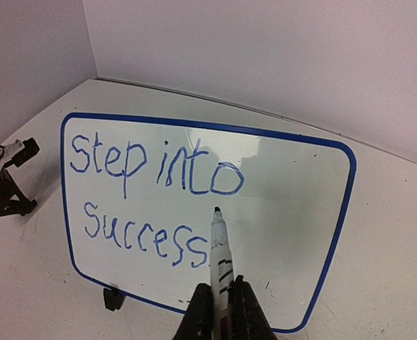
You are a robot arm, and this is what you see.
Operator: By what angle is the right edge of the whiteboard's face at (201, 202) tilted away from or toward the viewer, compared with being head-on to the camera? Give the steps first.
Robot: Normal (right, down, forward): x=-0.23, y=0.21, z=-0.95
Result: toward the viewer by 16°
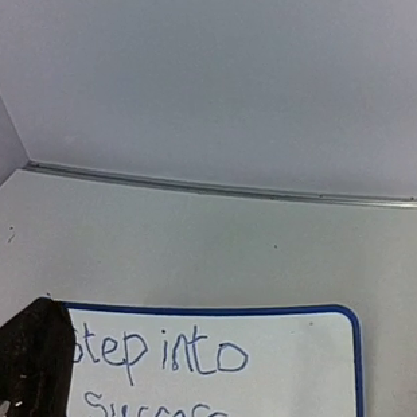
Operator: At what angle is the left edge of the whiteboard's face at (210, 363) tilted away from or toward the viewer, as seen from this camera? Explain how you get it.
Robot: Normal (right, down, forward): x=-0.26, y=0.20, z=-0.94
Result: away from the viewer by 17°
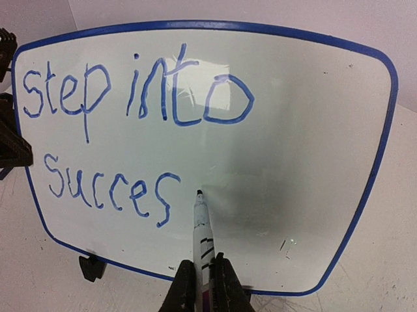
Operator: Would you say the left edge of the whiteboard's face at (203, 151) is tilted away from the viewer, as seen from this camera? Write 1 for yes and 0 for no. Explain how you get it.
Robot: Normal (right, down, forward): x=-0.16, y=0.36, z=-0.92
Result: 1
